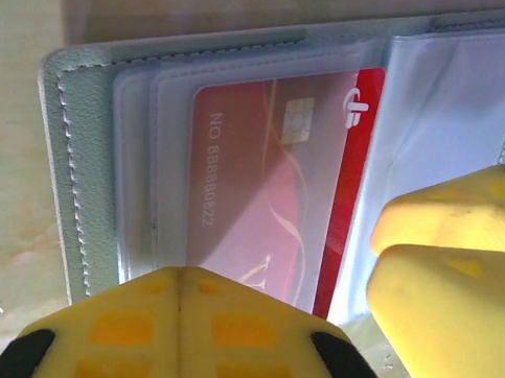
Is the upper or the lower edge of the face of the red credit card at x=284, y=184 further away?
Lower.
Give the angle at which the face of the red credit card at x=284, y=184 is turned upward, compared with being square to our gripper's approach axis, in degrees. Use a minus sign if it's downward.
6
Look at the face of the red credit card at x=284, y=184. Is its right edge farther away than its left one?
Yes.
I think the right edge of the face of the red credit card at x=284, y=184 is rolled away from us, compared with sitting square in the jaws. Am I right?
Yes.
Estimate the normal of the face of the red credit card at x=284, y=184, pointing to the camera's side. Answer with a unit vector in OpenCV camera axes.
x=0.57, y=0.45, z=-0.69
